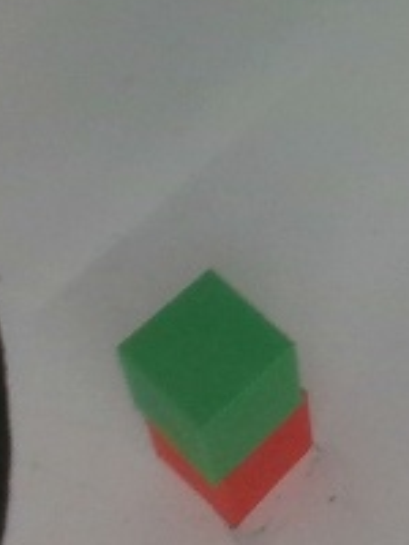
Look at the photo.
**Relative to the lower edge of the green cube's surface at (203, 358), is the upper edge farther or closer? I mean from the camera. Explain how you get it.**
Normal (right, down, forward): (-0.13, -0.55, -0.83)
Result: farther

